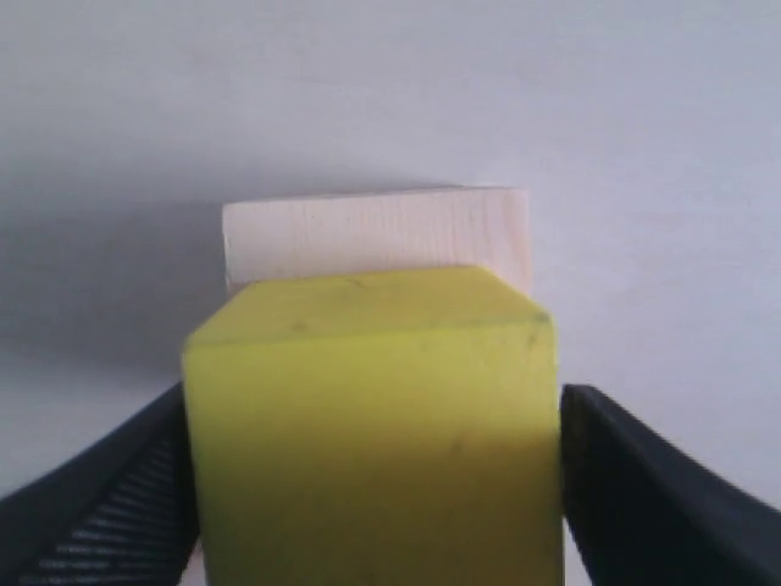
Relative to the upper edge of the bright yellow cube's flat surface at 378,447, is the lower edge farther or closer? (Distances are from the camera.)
farther
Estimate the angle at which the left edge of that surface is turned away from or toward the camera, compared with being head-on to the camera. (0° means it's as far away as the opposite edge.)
2° toward
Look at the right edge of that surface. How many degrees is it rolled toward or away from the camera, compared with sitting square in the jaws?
3° away
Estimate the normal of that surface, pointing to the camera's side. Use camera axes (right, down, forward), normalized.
(0.05, 0.15, -0.99)
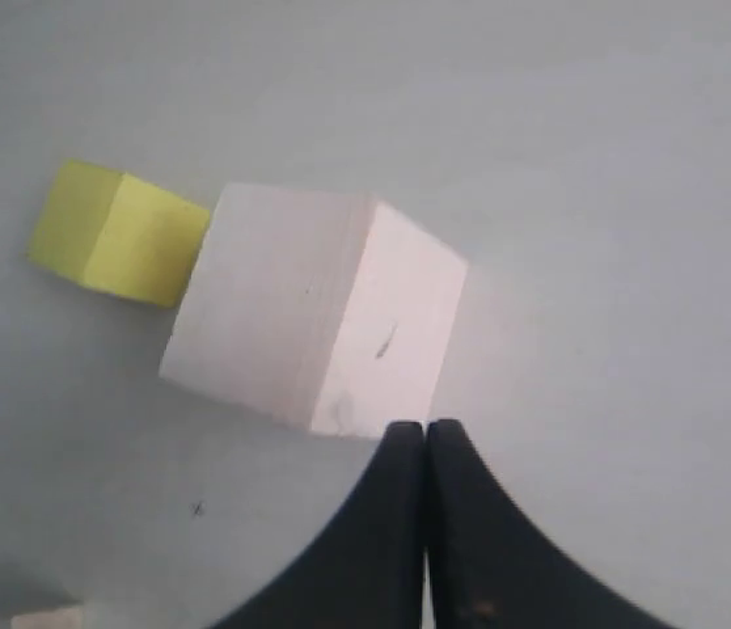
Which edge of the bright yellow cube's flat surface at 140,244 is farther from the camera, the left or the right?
right
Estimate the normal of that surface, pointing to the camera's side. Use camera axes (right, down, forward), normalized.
(0.76, 0.26, -0.59)
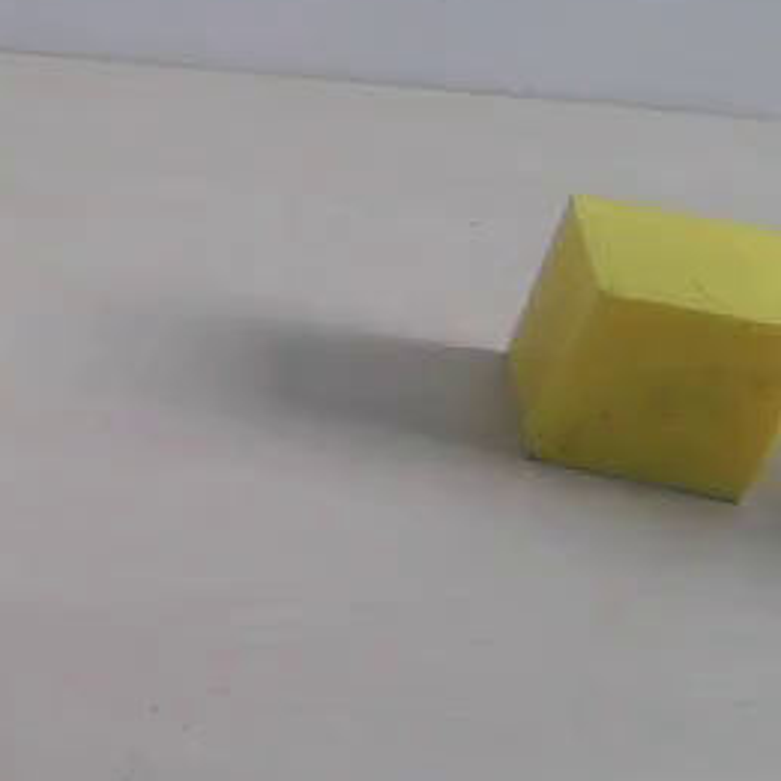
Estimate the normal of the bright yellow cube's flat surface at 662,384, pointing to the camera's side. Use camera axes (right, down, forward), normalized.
(0.02, 0.56, -0.83)
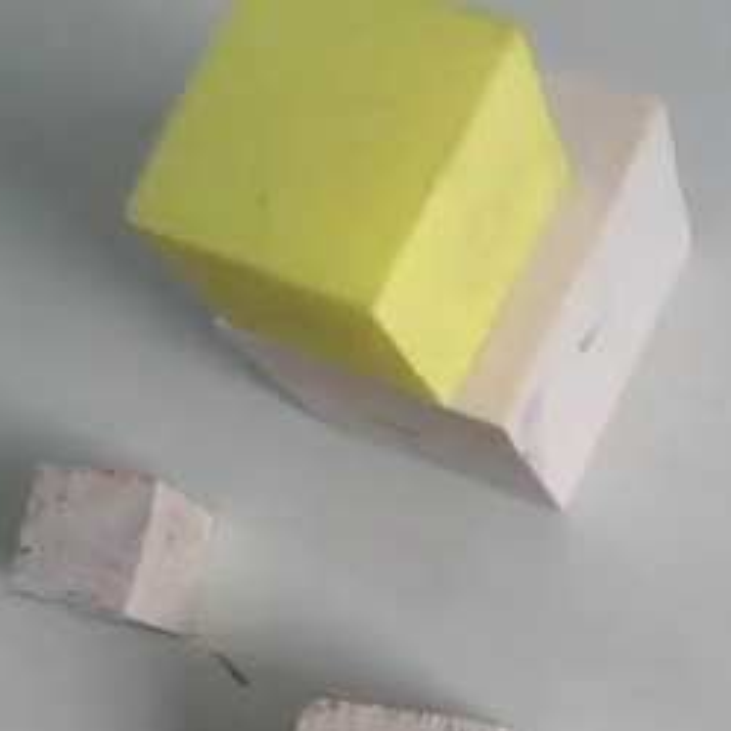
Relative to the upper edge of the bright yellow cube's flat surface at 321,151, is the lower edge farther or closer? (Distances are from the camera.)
closer
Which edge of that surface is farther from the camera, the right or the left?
left
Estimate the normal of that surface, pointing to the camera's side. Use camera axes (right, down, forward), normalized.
(-0.31, -0.35, -0.88)
